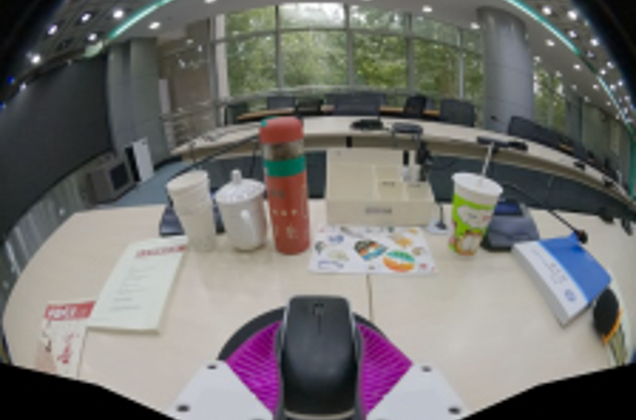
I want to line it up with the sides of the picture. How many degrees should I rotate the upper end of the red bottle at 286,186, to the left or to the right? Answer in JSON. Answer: {"turn": "right", "degrees": 5}
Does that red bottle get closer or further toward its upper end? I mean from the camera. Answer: Closer.
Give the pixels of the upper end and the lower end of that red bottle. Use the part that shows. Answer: 281,118 and 293,254
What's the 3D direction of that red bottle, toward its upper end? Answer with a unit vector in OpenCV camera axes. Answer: (-0.04, -0.91, -0.41)
